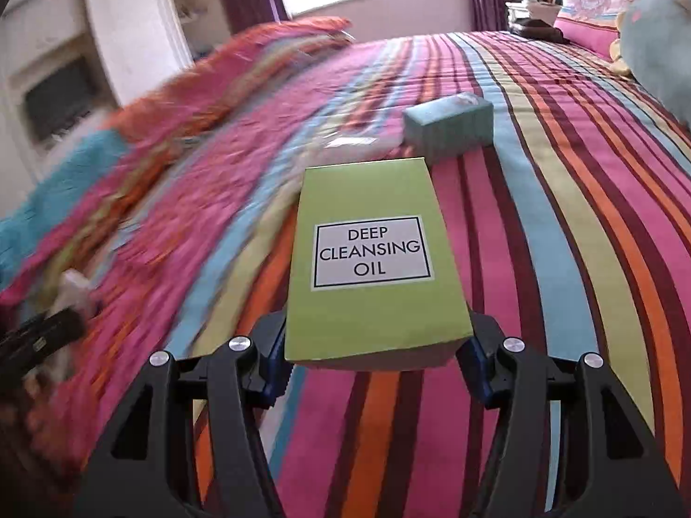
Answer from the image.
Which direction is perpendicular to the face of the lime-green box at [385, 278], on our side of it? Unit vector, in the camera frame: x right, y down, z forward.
(-0.01, -0.53, -0.85)
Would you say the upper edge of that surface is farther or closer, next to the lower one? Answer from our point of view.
Farther.
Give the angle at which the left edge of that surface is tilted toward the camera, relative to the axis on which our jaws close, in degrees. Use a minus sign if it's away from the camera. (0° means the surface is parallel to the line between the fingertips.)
4
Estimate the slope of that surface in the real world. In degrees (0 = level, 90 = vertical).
18°.
